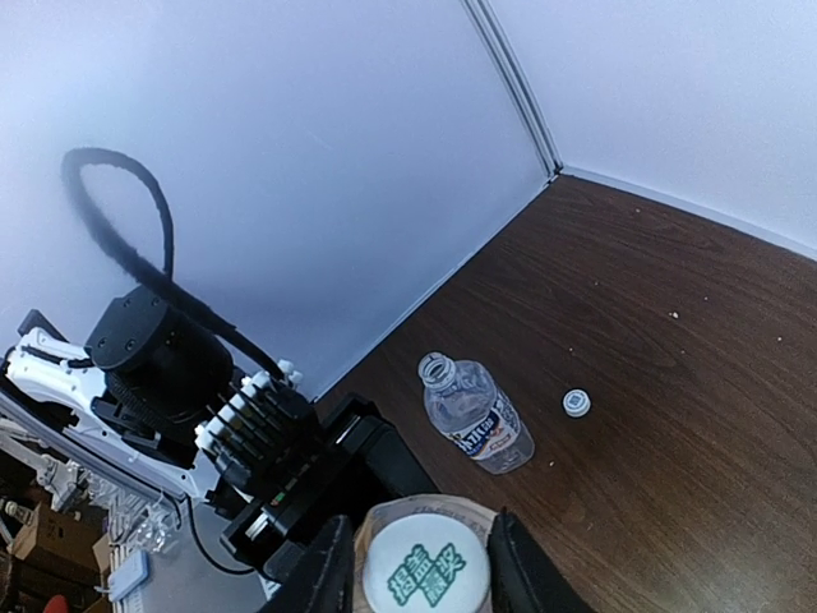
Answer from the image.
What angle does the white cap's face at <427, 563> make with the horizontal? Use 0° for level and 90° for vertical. 28°.
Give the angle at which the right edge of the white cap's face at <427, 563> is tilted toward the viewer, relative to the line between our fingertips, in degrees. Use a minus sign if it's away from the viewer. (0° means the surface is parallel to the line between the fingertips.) 2
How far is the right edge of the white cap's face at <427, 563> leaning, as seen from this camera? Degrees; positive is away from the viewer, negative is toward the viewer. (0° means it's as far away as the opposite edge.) -2
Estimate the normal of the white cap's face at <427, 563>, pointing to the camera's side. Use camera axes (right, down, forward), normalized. x=-0.07, y=-0.54, z=-0.84
